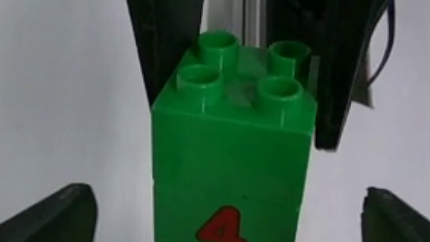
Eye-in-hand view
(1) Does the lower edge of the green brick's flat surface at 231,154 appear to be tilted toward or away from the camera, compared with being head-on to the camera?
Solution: away from the camera
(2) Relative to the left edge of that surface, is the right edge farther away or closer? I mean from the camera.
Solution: closer
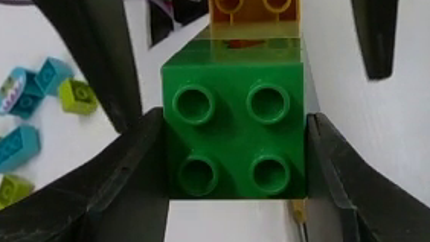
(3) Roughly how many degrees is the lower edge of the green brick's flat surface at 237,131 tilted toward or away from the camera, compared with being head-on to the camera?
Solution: away from the camera by 14°
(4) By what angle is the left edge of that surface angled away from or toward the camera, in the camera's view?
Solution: away from the camera by 7°
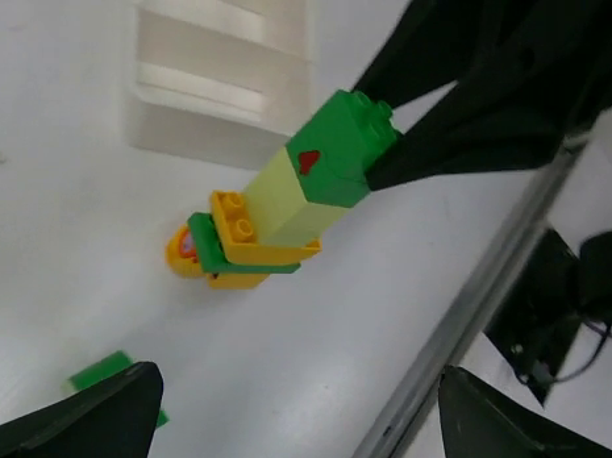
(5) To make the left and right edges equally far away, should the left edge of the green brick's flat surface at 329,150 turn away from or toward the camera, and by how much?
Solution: turn it toward the camera by 41°
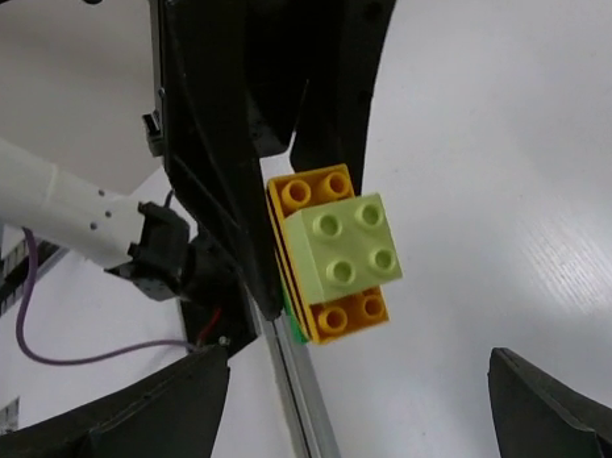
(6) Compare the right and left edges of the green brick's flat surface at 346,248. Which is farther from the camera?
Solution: the right edge
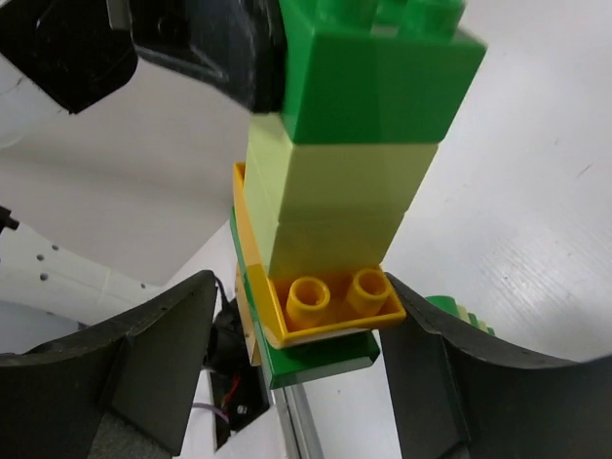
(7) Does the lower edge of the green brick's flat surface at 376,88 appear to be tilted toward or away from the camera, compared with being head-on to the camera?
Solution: away from the camera
